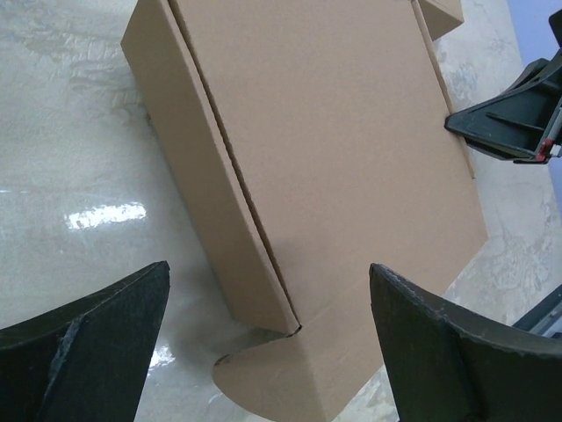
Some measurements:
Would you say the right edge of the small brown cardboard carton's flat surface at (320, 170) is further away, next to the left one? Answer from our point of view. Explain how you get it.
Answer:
Normal (right, down, forward): (0.60, -0.15, -0.78)
Result: Yep.
